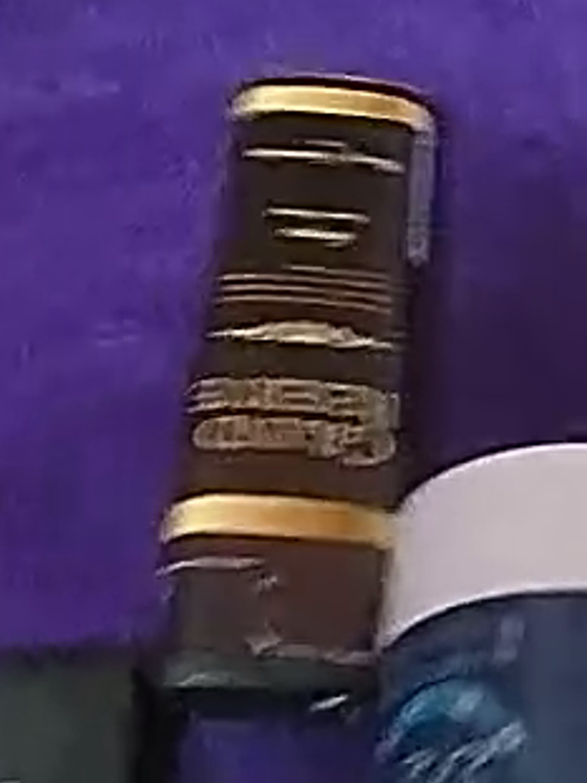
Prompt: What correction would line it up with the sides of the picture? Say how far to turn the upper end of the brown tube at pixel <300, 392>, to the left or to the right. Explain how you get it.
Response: Ends: upper <356, 80>; lower <252, 706>
Result: turn it 9° left

